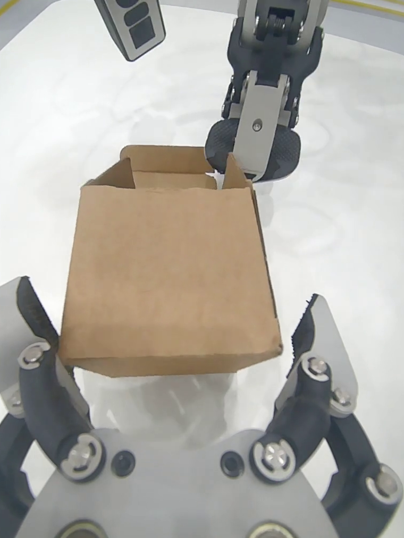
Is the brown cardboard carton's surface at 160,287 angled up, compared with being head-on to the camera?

Yes.

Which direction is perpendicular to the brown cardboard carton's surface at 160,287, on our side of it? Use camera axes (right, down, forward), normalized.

x=0.13, y=-0.46, z=-0.88

